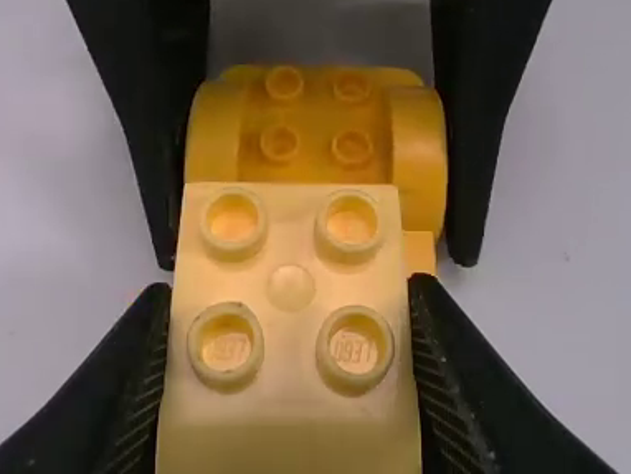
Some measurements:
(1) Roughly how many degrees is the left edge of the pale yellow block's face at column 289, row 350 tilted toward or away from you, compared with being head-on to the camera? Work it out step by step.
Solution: Normal (right, down, forward): (0.00, -0.34, -0.94)
Result: away by 2°
